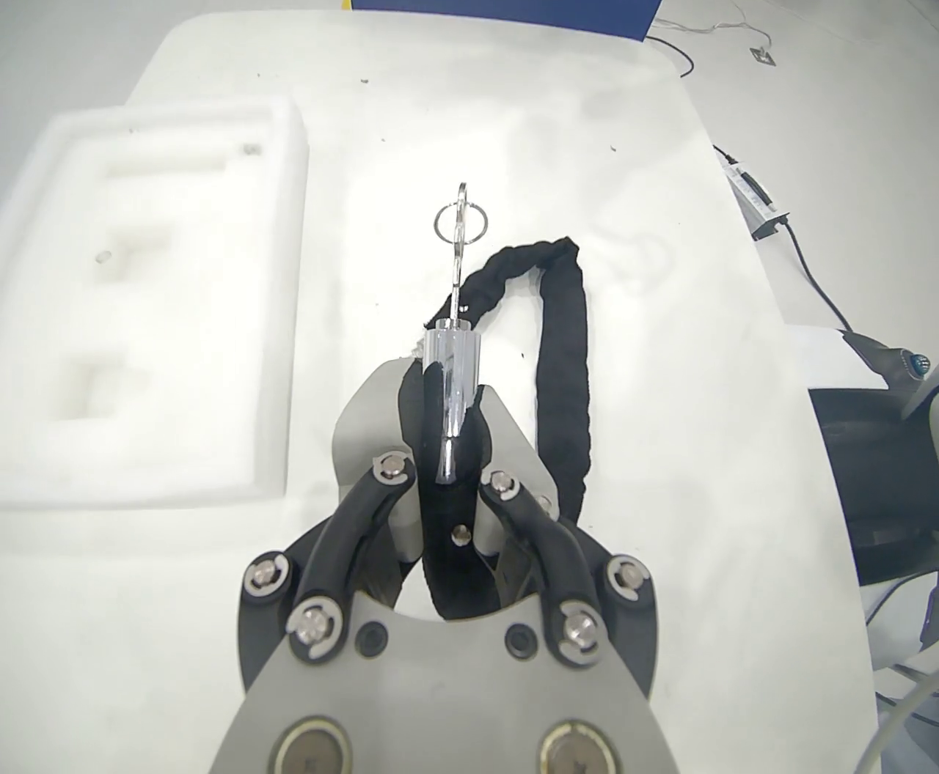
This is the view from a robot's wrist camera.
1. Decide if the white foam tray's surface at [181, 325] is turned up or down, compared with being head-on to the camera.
Up.
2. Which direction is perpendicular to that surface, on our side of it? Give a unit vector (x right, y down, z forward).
(0.06, -0.36, -0.93)
